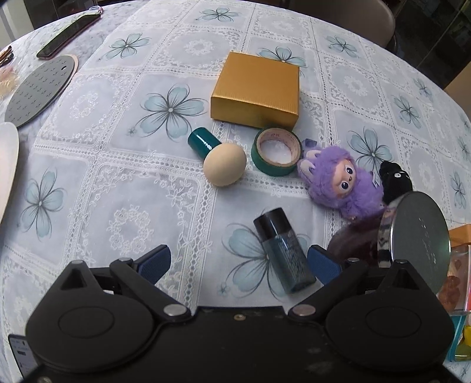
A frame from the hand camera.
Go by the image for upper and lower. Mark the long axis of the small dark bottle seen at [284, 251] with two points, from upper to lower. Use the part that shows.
[268, 211] and [298, 290]
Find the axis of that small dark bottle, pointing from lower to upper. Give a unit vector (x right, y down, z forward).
(-0.34, -0.91, 0.24)
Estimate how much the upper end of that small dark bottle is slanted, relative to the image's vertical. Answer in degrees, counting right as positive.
-21
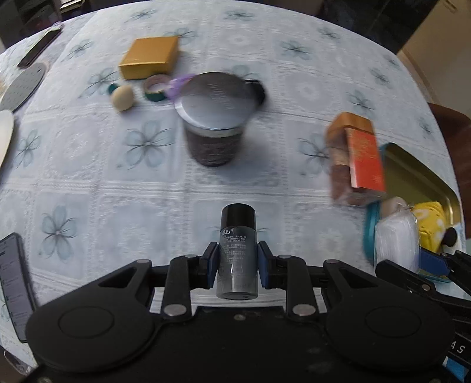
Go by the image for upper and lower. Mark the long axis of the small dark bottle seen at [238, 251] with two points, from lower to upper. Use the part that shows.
[239, 300] and [238, 203]
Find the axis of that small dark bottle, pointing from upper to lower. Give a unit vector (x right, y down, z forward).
(0.00, 0.85, -0.53)
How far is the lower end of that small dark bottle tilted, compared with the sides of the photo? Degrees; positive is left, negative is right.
0
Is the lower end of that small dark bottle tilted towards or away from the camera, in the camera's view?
Towards.
